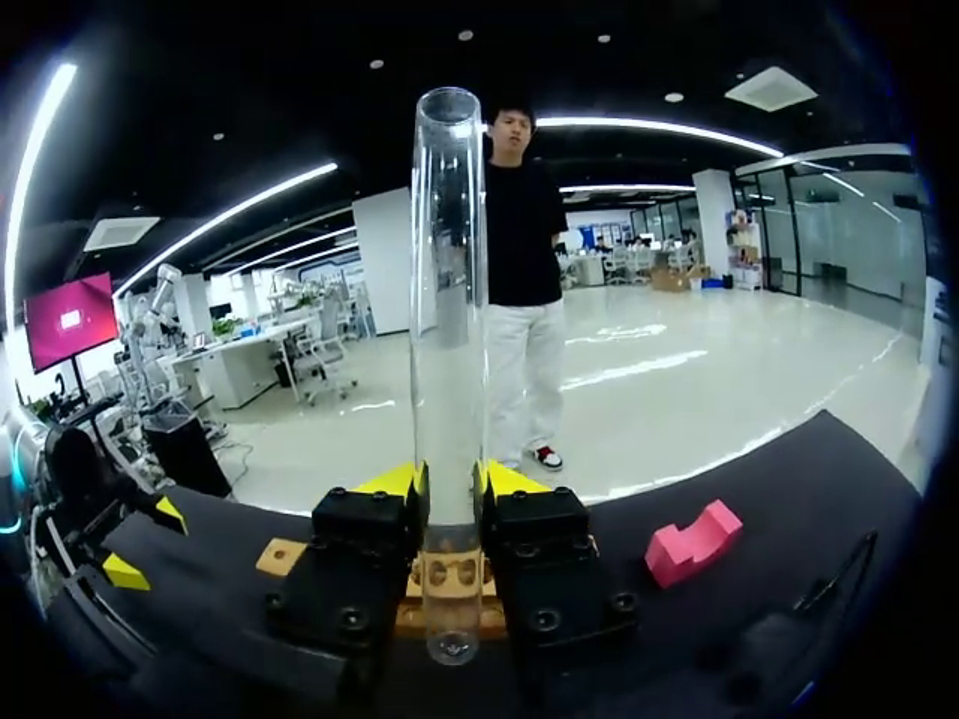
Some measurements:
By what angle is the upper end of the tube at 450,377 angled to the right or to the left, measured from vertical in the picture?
1 degree to the left
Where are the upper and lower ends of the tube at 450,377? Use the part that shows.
450,87 and 457,664
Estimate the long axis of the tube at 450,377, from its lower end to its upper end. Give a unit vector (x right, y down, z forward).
x=-0.01, y=-1.00, z=-0.03
